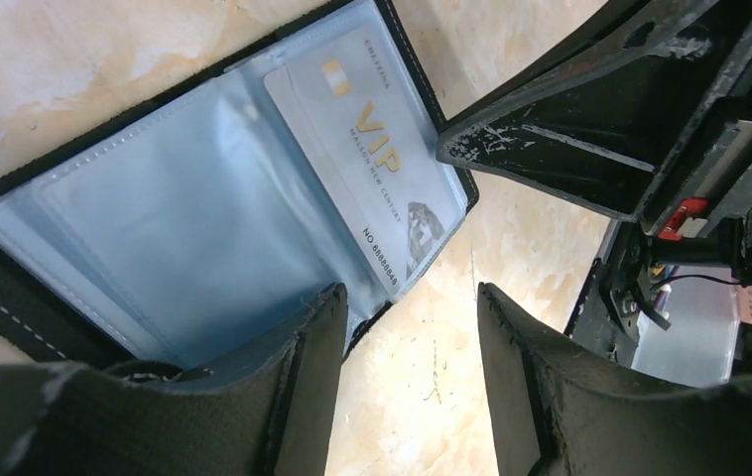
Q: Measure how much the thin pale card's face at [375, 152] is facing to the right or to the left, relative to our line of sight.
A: right by 43°
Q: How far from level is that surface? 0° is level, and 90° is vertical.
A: 4°
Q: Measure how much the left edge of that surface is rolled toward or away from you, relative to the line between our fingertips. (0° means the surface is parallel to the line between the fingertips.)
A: toward by 47°
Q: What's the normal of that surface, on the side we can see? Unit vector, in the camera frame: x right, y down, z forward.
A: x=0.67, y=-0.02, z=-0.74
